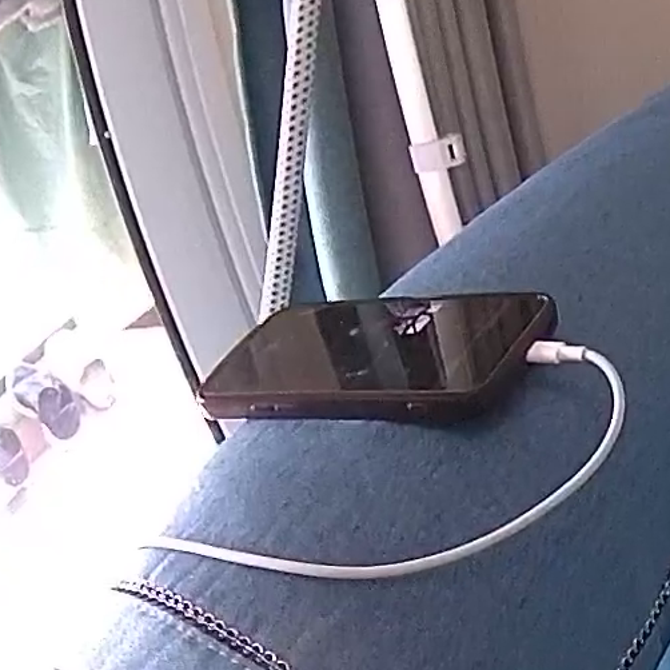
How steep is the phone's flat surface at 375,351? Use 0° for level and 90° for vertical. 3°
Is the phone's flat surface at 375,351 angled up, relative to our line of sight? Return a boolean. true
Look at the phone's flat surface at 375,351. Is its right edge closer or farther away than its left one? closer
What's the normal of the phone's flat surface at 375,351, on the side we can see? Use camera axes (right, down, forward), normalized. x=-0.34, y=-0.84, z=-0.42
